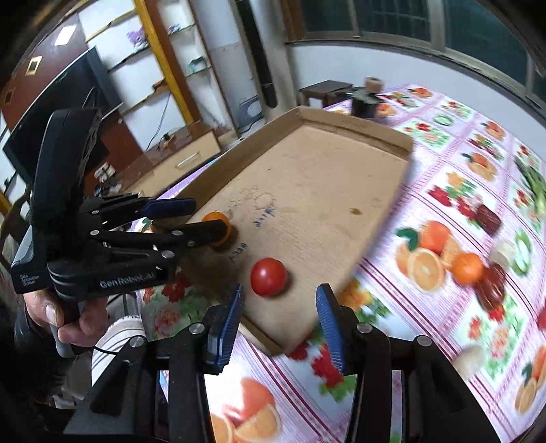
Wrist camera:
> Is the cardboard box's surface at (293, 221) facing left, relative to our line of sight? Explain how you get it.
Normal (right, down, forward): [-0.19, -0.60, -0.78]
Result: Yes
